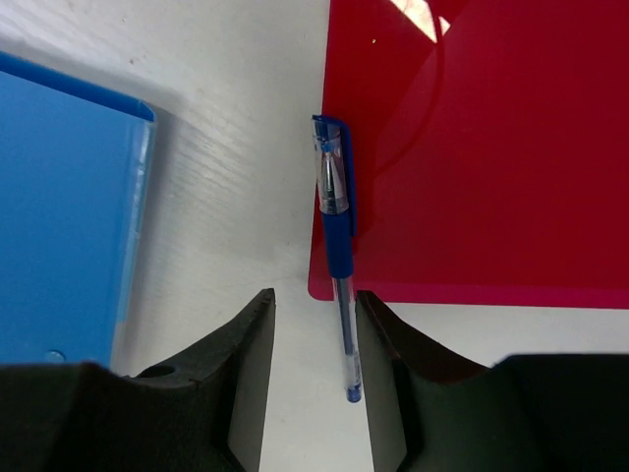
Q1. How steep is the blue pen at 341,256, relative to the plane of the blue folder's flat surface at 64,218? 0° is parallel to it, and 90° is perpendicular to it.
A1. 5°

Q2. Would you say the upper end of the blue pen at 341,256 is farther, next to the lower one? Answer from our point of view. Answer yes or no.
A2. no

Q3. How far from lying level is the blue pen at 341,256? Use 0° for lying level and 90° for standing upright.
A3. 3°

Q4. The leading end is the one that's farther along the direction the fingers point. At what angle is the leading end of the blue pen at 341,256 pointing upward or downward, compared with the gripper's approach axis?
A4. 75° up

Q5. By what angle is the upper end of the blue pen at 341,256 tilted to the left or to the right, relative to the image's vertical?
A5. 5° left

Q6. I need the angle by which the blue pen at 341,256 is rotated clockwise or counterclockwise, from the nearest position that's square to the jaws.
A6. 6° CCW

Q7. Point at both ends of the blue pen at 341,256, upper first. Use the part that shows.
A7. 328,114 and 354,401

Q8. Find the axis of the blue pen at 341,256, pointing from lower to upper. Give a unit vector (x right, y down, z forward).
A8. (-0.11, -0.83, -0.54)

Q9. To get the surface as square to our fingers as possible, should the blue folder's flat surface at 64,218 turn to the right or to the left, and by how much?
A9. turn it 1° right

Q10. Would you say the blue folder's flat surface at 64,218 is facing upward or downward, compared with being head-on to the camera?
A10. down

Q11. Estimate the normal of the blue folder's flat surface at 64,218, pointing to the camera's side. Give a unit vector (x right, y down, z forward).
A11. (-0.02, 0.47, -0.88)

